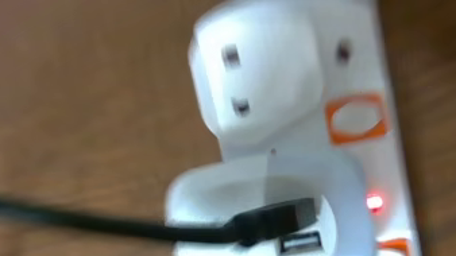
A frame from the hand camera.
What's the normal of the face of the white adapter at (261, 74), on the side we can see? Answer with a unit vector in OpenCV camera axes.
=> [-0.30, -0.08, -0.95]
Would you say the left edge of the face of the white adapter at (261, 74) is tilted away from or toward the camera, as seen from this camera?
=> away from the camera
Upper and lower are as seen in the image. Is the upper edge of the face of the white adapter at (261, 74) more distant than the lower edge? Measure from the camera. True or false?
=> true
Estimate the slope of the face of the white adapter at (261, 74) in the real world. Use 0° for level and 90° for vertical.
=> 1 degree
